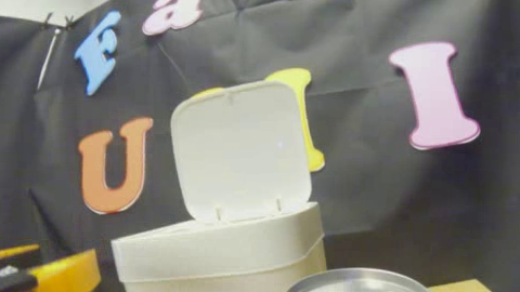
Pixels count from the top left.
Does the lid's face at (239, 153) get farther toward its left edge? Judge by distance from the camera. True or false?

true

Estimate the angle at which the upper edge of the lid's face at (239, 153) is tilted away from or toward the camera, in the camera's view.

away by 2°

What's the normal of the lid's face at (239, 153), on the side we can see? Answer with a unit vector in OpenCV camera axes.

x=-0.29, y=-0.05, z=-0.96

